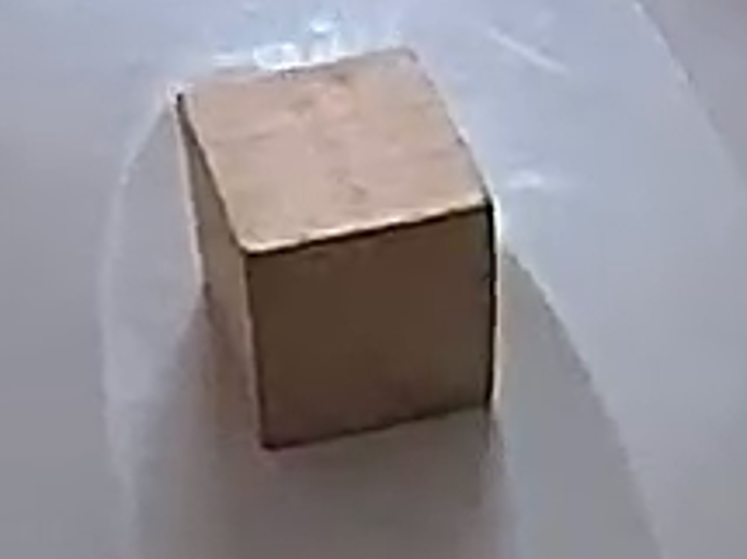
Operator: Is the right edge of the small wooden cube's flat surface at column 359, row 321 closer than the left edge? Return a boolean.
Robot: False
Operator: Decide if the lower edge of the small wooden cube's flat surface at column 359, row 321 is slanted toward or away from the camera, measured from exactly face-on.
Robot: Away.
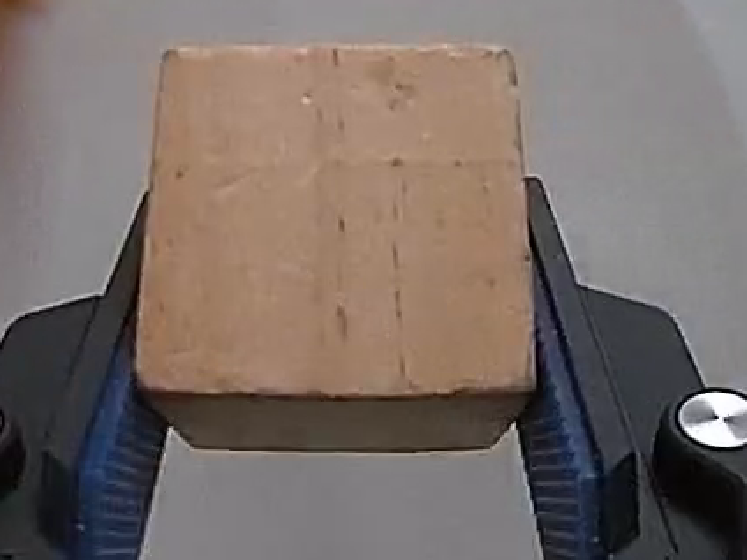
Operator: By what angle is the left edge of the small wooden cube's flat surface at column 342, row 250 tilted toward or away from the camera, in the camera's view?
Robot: Away by 3°.
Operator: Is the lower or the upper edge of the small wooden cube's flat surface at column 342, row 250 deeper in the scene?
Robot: Upper.
